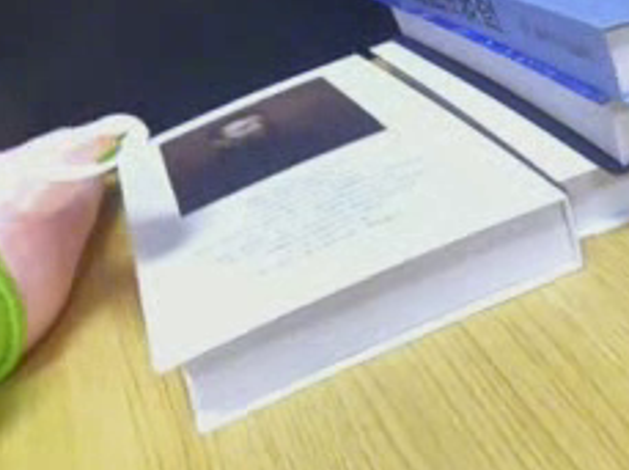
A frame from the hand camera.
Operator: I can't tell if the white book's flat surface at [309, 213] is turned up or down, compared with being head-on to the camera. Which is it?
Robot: Up.
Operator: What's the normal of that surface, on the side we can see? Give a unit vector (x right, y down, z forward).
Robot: (-0.37, -0.79, -0.49)
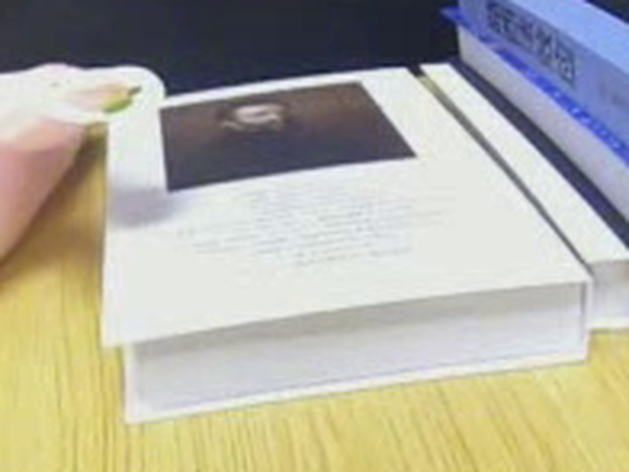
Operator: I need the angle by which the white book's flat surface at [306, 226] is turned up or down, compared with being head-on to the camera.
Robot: 62 degrees up.
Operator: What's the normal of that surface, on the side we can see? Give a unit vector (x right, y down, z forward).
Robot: (-0.12, -0.87, -0.47)
